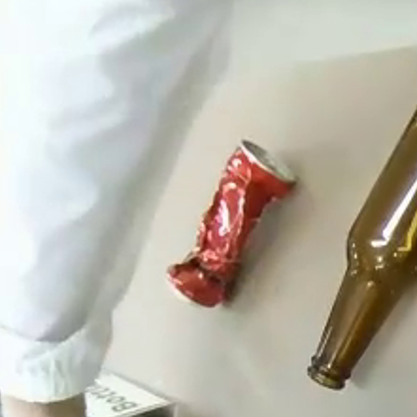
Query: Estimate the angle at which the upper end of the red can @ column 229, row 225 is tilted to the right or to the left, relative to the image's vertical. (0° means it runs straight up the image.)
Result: 25 degrees right
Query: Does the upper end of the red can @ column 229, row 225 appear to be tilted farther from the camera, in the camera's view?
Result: no
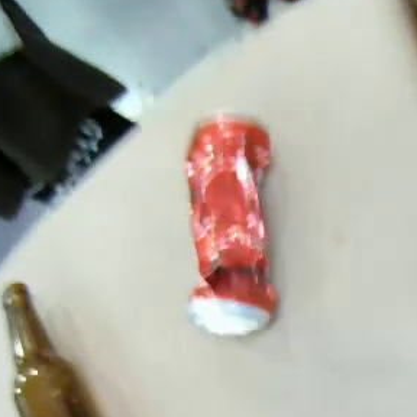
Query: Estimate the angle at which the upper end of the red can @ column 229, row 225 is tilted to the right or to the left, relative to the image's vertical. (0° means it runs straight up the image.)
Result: 3 degrees left
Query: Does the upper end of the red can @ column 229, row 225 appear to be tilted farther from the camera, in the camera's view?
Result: yes
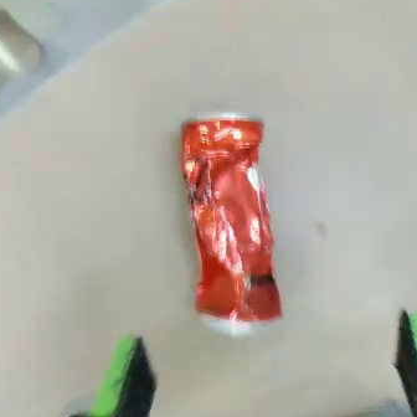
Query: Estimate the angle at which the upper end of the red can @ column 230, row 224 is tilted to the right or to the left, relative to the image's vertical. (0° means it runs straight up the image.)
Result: 8 degrees left
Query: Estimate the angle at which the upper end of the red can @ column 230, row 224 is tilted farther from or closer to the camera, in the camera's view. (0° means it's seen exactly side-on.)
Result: 5 degrees closer
